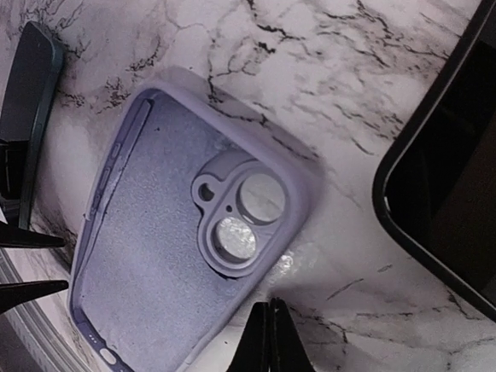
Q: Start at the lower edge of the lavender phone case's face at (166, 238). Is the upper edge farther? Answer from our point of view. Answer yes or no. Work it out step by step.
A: Normal (right, down, forward): [-0.40, 0.12, -0.91]
Result: no
